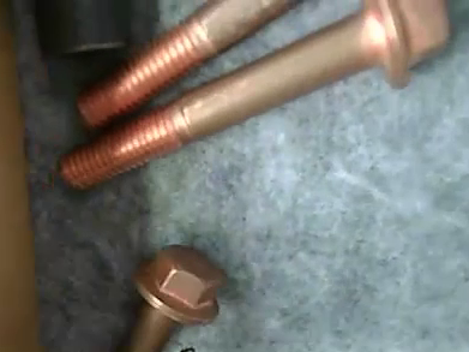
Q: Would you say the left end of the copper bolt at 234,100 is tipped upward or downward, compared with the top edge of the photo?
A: down
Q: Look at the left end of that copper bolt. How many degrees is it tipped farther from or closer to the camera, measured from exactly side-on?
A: farther by 8°
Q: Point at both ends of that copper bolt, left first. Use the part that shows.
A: 62,176 and 446,8
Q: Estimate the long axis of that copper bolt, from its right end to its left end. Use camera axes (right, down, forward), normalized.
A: (-0.93, 0.33, 0.16)
